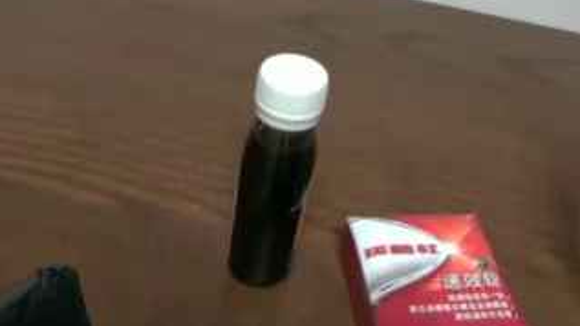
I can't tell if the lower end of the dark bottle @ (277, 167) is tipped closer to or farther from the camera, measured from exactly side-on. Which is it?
Farther
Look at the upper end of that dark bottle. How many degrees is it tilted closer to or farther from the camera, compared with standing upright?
Farther by 5 degrees
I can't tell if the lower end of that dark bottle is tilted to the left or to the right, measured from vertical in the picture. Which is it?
Left
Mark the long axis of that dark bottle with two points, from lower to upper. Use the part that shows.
(253, 286) and (299, 55)
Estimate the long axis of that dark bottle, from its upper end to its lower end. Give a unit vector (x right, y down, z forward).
x=-0.16, y=0.80, z=0.58
